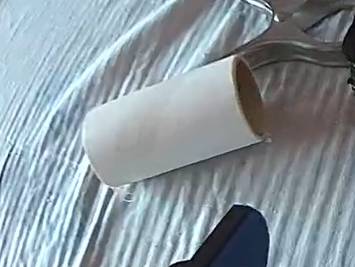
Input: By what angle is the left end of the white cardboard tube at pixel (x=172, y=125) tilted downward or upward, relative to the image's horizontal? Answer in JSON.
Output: {"direction": "down", "degrees": 22}
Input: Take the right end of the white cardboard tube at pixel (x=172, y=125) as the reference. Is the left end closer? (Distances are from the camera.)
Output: No
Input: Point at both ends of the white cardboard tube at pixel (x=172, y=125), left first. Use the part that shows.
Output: (x=88, y=159) and (x=258, y=91)
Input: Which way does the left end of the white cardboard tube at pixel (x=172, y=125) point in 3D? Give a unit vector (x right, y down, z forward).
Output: x=-0.82, y=0.31, z=0.48
